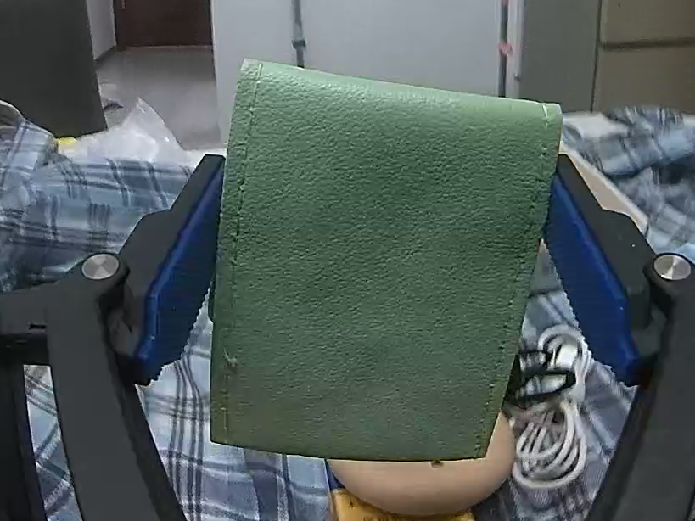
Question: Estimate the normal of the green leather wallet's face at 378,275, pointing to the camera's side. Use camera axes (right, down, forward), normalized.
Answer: [0.04, 0.31, -0.95]

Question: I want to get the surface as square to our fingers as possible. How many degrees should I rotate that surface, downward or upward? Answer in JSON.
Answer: {"turn": "down", "degrees": 23}

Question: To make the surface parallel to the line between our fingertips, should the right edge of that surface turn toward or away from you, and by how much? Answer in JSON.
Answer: {"turn": "toward", "degrees": 6}

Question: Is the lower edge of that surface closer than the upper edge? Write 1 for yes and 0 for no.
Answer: 0

